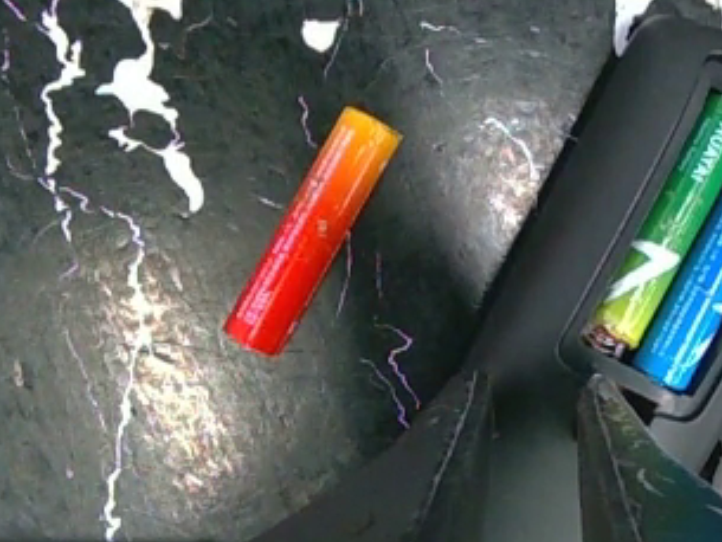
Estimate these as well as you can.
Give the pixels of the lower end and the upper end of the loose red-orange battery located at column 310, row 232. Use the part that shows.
column 247, row 350 and column 372, row 116
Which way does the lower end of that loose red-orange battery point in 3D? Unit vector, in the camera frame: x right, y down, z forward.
x=-0.46, y=0.87, z=0.15
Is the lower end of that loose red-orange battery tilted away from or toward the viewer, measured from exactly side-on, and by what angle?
8° away from the viewer
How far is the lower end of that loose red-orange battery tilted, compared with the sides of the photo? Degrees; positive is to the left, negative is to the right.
28
